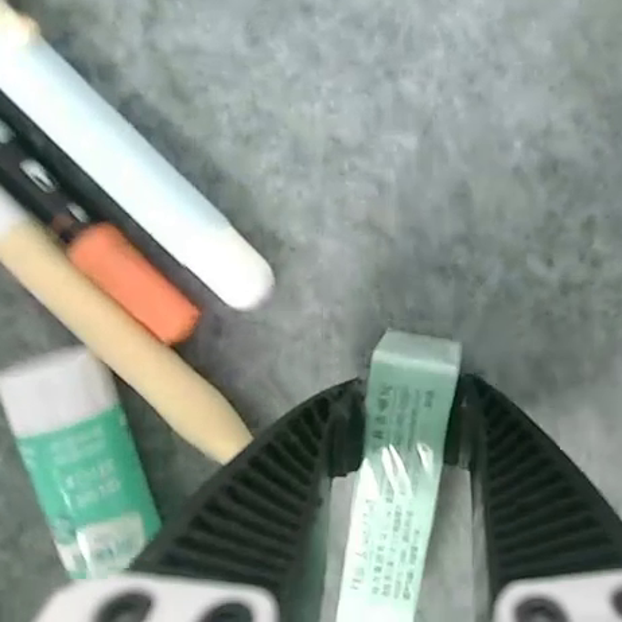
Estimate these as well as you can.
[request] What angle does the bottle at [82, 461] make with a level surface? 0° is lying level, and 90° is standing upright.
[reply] 1 degree.
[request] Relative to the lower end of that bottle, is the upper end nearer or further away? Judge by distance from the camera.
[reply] Nearer.
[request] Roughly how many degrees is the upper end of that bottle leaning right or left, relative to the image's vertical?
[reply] Left by 17 degrees.
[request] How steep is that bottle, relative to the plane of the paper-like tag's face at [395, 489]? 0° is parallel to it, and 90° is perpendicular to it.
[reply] 4 degrees.
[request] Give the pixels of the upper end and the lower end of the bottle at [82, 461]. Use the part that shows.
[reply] [50, 353] and [116, 572]
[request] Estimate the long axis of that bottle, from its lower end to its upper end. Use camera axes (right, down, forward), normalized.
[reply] (-0.22, -0.97, -0.11)
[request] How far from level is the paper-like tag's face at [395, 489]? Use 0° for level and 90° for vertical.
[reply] 4 degrees.
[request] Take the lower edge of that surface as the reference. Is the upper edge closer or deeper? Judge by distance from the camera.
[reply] Closer.
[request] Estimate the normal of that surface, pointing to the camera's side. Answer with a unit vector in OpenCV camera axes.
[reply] (-0.26, 0.24, -0.94)
